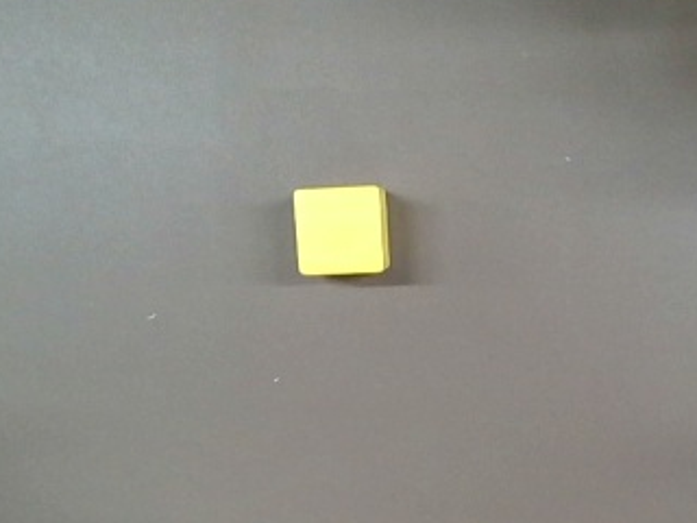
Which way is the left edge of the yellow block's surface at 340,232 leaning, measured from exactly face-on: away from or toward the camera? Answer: Away from the camera.
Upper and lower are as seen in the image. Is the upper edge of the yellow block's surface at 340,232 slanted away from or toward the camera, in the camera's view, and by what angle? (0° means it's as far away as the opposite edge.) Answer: 0°.
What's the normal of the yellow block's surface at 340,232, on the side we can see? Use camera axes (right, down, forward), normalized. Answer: x=-0.15, y=0.04, z=-0.99
